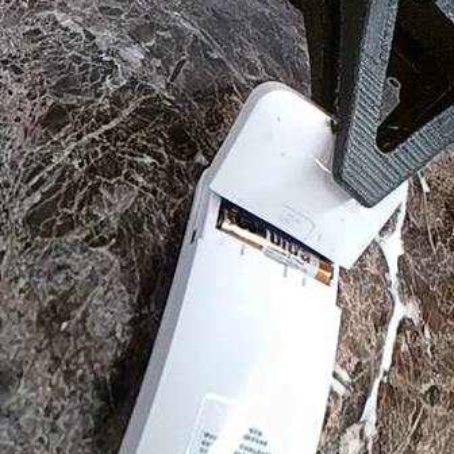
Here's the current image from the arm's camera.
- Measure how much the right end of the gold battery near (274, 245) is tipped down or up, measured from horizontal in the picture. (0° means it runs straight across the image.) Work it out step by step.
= Ends: right (332, 278); left (216, 214)
Result: down by 29 deg
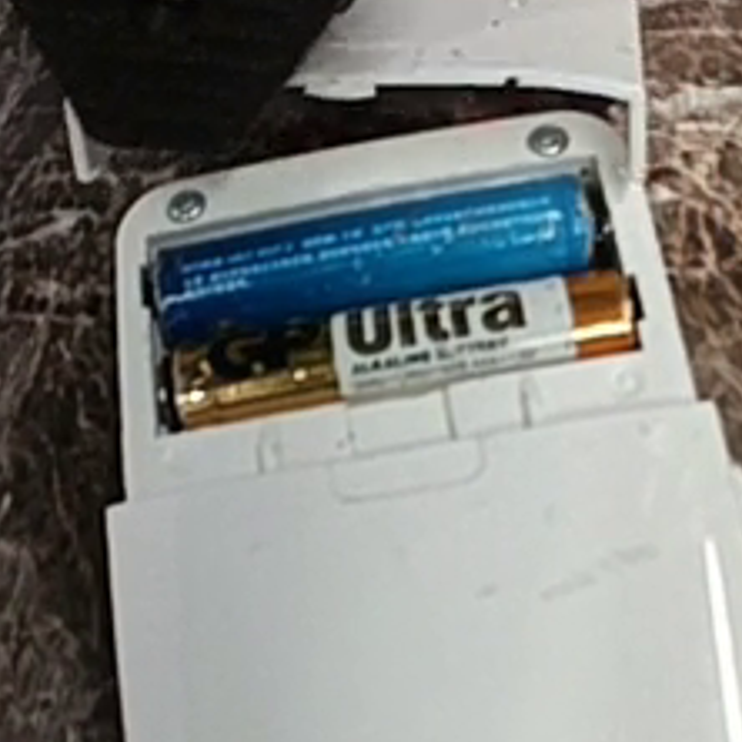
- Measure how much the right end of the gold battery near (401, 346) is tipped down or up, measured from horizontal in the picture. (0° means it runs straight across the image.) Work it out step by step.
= Ends: right (635, 309); left (169, 389)
Result: up by 10 deg
